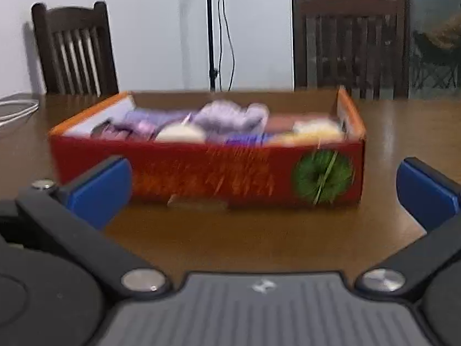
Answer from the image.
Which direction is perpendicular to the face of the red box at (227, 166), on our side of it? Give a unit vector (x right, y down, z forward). x=-0.18, y=0.41, z=-0.89
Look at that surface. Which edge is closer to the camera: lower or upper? The upper edge.
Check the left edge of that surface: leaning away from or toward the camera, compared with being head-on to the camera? Away from the camera.
